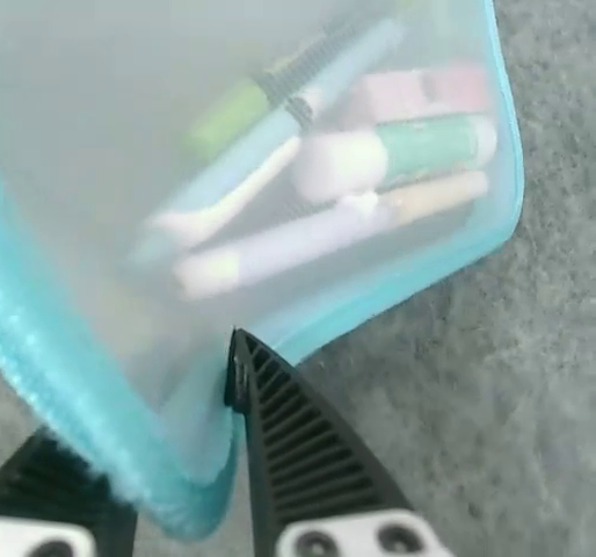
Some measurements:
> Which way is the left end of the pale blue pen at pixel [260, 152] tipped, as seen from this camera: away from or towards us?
towards us
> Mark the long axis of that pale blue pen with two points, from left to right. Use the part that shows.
[140, 267] and [398, 20]
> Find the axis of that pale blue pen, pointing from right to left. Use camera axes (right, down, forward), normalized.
[-0.61, 0.69, -0.40]
